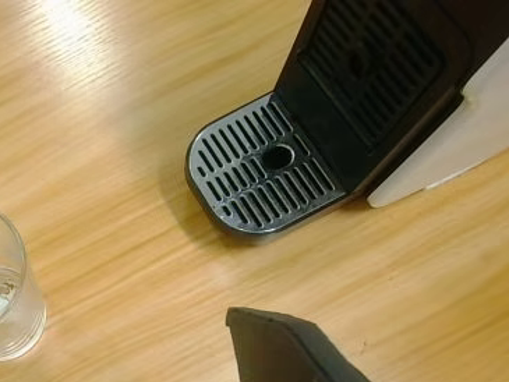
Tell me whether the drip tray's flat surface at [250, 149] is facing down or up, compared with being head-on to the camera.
Up
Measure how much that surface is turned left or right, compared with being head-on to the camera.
Right by 16 degrees
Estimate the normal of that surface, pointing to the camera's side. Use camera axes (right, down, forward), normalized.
x=0.25, y=-0.50, z=-0.83
